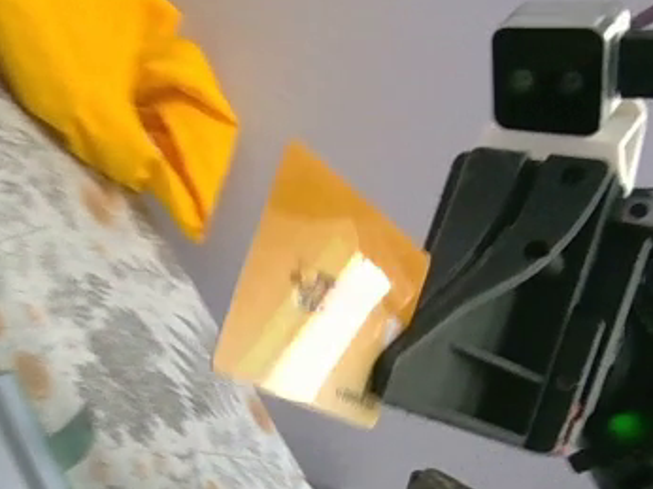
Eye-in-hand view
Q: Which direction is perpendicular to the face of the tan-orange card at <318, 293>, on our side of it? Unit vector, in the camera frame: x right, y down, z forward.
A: x=0.81, y=0.18, z=-0.55
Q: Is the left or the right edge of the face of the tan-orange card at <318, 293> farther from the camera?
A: Right
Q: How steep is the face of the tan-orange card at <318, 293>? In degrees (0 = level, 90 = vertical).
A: 47 degrees
